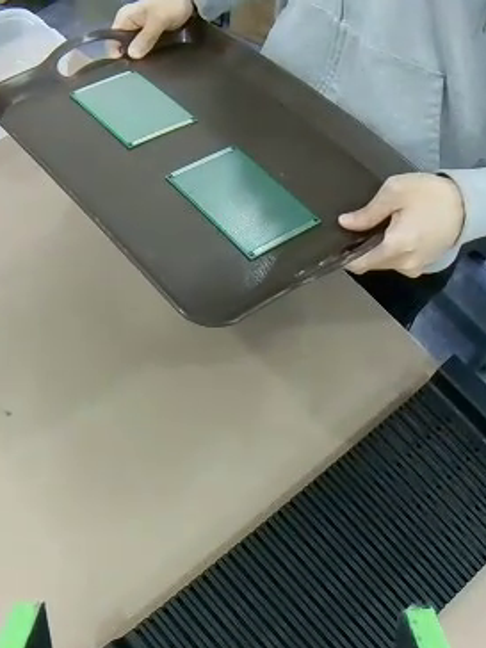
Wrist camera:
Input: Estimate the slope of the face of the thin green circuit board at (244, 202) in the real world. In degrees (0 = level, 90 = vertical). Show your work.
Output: Normal (right, down, forward): [0.11, -0.56, -0.82]
Up: [0.06, -0.52, -0.85]
Result: 4 degrees
